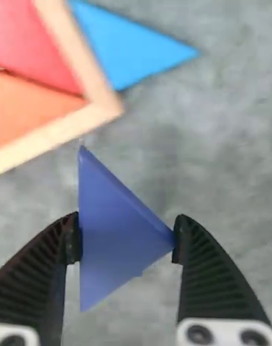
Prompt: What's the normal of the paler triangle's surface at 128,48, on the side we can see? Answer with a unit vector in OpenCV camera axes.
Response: [-0.01, 0.45, -0.89]

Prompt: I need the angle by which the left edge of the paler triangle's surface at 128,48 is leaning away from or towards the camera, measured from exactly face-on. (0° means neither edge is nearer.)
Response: away from the camera by 2 degrees

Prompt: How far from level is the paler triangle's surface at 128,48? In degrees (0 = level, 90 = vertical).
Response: 1 degree

